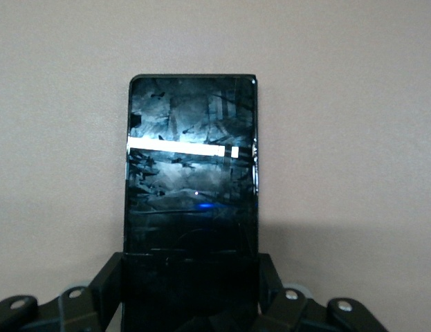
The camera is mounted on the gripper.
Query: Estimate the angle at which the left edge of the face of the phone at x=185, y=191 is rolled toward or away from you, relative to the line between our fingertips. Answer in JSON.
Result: {"direction": "away", "degrees": 2}
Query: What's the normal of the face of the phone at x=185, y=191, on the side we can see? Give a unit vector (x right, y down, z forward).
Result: (-0.01, -0.09, -1.00)
